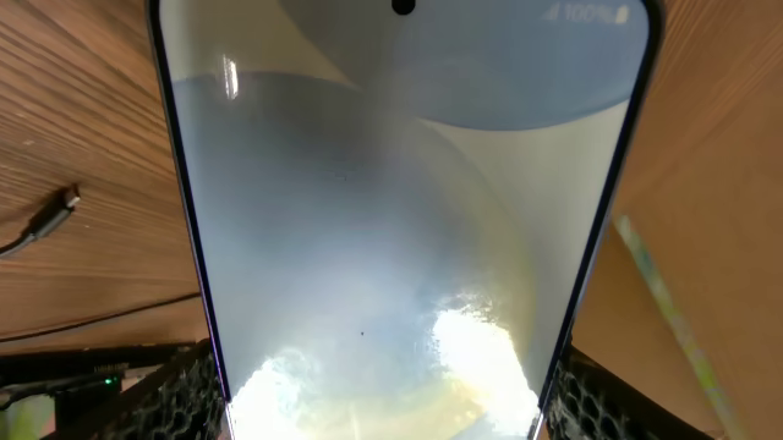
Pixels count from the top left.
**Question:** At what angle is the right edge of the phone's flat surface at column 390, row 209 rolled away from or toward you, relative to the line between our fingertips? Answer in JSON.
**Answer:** {"direction": "toward", "degrees": 1}

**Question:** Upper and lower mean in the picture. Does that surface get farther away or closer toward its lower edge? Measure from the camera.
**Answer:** farther away

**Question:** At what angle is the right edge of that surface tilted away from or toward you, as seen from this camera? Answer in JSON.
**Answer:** {"direction": "toward", "degrees": 1}

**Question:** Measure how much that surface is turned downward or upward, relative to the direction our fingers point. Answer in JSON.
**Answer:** {"direction": "up", "degrees": 2}

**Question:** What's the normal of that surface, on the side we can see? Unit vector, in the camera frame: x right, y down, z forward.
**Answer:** [-0.02, 0.40, -0.92]

